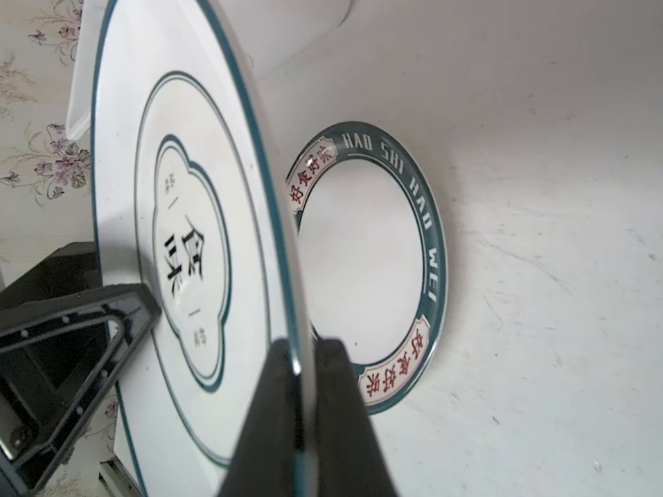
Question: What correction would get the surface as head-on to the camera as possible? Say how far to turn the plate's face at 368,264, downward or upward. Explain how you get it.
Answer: Normal (right, down, forward): x=-0.76, y=-0.03, z=-0.65
Result: 0°

